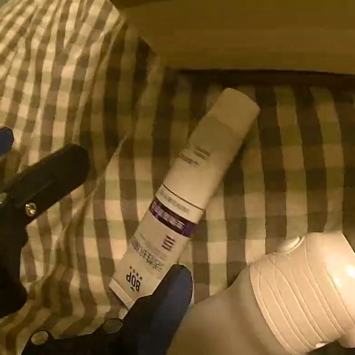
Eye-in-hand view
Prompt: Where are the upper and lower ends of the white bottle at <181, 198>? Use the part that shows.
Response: <248, 97> and <123, 304>

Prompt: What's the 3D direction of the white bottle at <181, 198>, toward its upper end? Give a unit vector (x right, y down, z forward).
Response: x=0.53, y=-0.84, z=-0.09

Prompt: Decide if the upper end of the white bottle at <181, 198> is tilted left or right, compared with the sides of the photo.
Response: right

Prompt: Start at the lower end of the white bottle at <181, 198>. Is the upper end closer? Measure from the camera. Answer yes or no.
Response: yes

